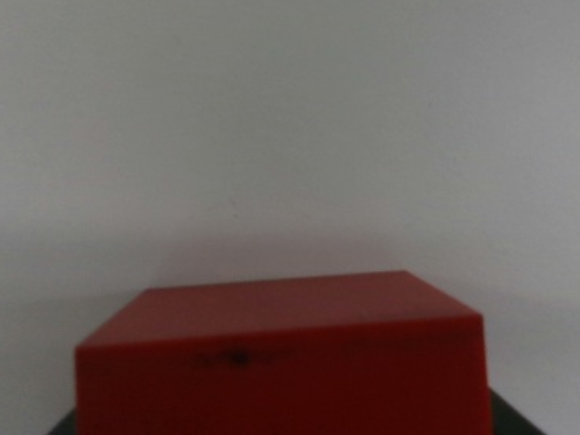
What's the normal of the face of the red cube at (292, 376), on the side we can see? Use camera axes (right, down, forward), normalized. [0.10, -0.04, -0.99]
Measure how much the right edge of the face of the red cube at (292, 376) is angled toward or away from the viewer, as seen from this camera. Away by 6°.
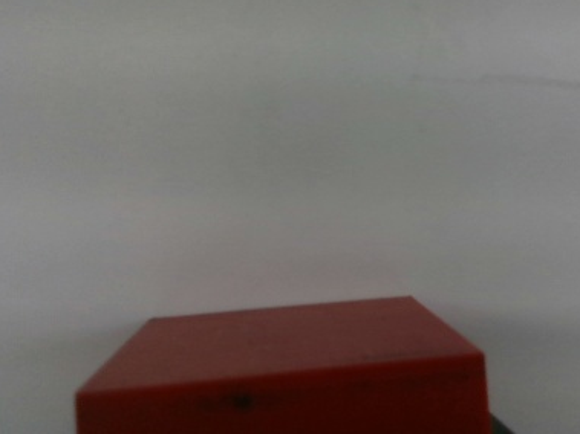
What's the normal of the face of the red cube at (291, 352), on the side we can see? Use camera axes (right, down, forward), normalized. [-0.06, -0.99, -0.10]
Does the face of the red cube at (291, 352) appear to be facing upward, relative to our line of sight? Yep.
